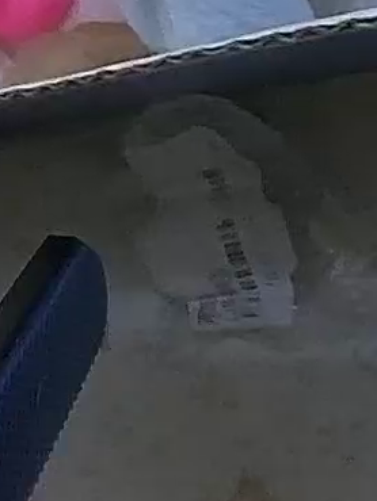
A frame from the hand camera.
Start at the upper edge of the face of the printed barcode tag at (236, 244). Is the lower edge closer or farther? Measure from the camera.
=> farther
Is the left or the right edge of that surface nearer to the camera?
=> right
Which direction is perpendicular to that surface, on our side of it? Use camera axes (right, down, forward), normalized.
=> [-0.43, 0.33, -0.84]
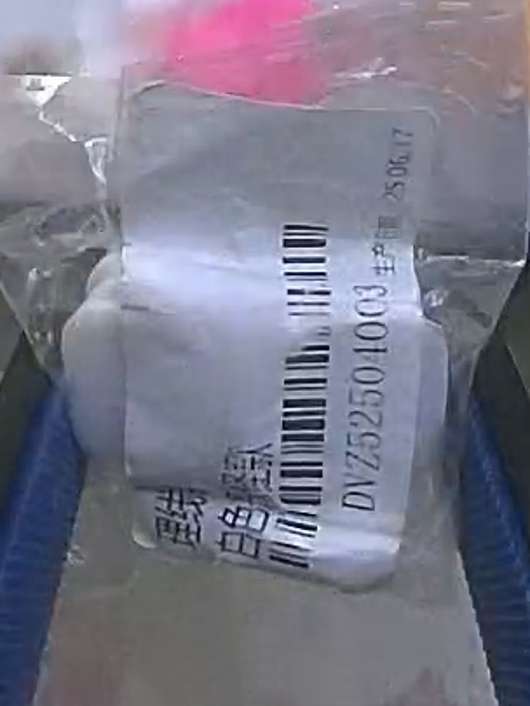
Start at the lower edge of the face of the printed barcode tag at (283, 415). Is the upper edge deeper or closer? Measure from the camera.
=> closer
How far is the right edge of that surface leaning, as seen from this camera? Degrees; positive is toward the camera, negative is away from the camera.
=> 5
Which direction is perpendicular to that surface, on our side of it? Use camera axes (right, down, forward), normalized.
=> [-0.09, 0.41, -0.91]
